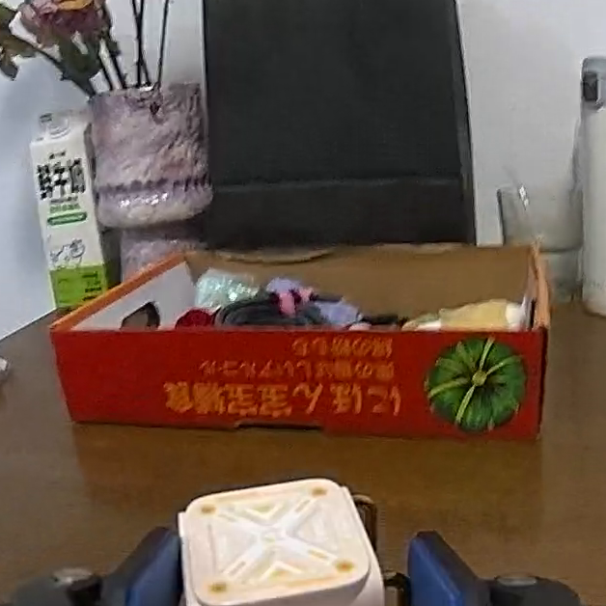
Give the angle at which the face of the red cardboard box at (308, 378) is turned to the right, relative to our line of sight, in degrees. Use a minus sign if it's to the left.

-16

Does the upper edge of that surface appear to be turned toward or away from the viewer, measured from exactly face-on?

Toward

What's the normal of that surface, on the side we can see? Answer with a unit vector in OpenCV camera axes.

(-0.25, 0.34, -0.91)

